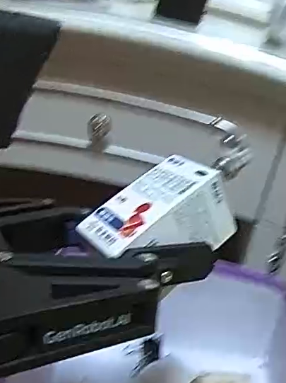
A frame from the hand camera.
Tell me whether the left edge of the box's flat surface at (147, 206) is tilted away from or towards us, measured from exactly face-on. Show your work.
Normal (right, down, forward): [-0.33, -0.80, -0.50]
Result: Away

